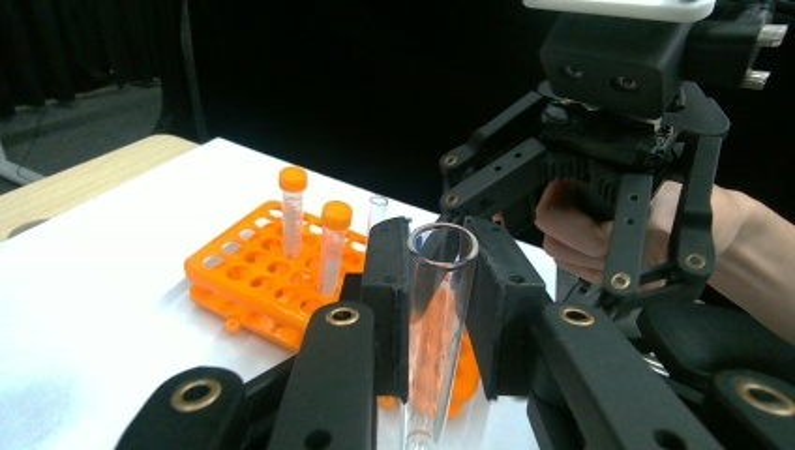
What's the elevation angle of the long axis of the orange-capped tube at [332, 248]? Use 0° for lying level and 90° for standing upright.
85 degrees
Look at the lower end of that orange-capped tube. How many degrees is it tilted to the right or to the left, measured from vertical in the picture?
left by 7 degrees
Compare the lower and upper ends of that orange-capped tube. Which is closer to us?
upper
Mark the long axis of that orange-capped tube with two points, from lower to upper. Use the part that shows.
[326, 295] and [338, 201]
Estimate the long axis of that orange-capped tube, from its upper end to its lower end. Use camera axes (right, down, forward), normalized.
[-0.19, 0.75, 0.63]
